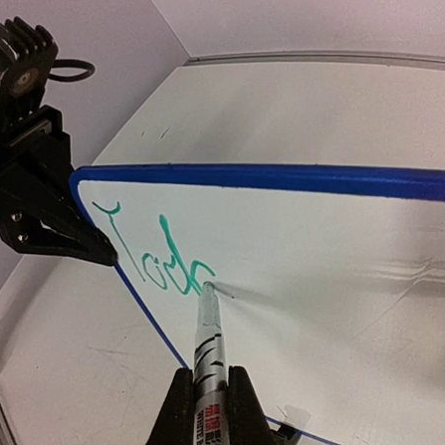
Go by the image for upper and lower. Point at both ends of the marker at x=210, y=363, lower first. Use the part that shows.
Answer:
x=210, y=444 and x=209, y=282
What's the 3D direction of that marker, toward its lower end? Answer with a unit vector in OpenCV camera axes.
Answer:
x=0.04, y=0.28, z=-0.96
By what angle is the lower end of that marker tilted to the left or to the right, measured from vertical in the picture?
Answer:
Right by 1 degree
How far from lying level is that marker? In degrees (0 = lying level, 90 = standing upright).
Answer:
31 degrees
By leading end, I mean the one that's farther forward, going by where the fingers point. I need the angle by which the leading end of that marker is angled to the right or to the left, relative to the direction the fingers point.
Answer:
Left by 1 degree
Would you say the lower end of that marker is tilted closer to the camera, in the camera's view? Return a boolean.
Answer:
True
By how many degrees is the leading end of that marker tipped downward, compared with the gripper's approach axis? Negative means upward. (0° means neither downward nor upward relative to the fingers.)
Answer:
13
